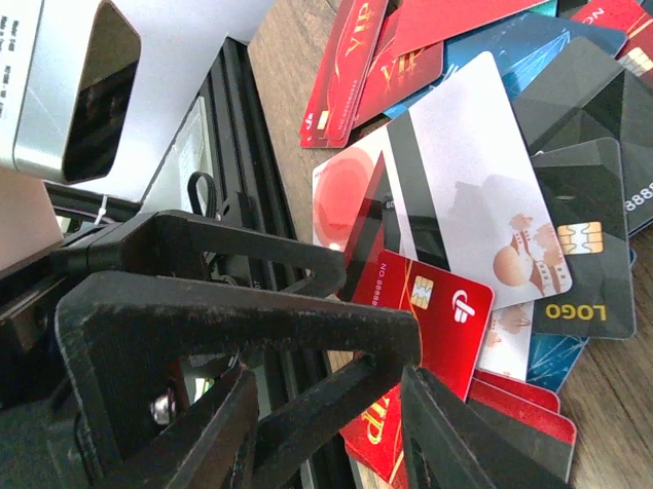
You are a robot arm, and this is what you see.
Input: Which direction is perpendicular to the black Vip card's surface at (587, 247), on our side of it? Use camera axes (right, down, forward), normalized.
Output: x=-0.77, y=-0.07, z=-0.64
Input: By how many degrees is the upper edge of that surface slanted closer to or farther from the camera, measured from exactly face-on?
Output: Farther by 4°.
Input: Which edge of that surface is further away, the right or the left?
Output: Left.
